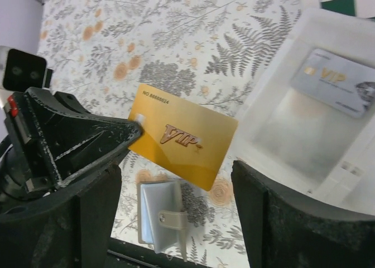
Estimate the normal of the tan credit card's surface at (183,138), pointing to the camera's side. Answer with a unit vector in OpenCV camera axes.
[-0.44, -0.02, -0.90]
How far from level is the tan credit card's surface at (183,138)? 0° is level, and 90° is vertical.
9°
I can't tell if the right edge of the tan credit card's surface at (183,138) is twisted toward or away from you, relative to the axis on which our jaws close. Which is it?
Toward
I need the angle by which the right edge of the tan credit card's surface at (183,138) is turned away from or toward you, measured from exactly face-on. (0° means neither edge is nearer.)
Toward by 27°
